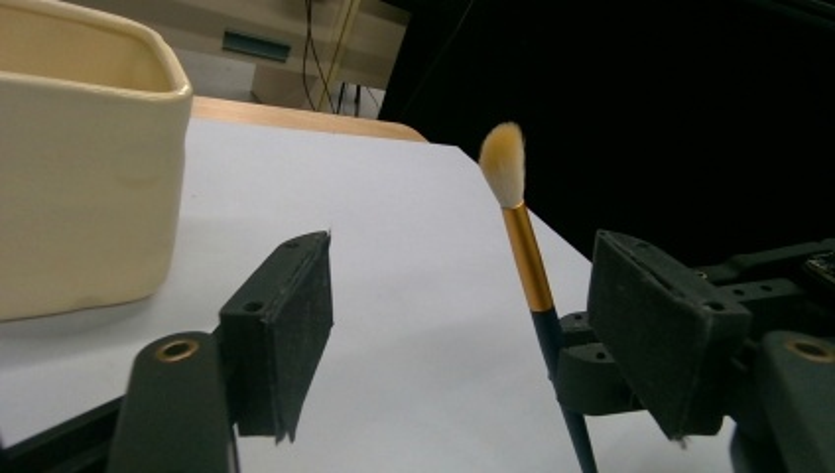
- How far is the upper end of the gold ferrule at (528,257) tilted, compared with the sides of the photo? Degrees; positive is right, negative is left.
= -16
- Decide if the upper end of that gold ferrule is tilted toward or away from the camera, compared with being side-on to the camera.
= Toward the camera.
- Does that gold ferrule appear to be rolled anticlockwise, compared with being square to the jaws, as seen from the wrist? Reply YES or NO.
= YES
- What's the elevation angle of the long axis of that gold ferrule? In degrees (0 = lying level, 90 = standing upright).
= 47 deg.
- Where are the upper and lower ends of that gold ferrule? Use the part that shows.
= (513,206) and (544,310)
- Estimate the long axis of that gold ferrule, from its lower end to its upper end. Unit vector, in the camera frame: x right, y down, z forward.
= x=-0.35, y=-0.84, z=-0.41
